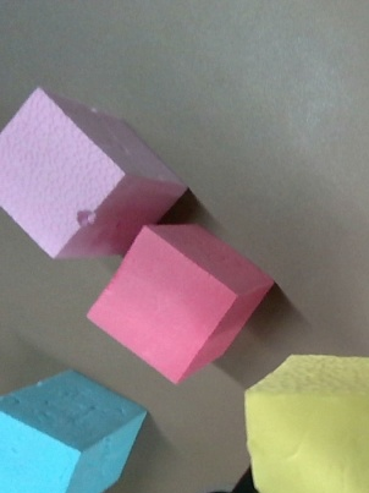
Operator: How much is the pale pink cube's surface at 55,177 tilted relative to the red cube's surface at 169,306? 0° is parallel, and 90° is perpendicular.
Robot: 2 degrees.
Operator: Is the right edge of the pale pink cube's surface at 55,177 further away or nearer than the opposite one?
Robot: Nearer.
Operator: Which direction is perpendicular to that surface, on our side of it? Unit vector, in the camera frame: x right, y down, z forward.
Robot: (-0.45, 0.04, -0.89)
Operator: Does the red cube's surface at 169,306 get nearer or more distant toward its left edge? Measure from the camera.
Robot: More distant.
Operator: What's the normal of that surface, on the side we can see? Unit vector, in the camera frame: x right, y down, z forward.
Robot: (-0.48, 0.04, -0.88)
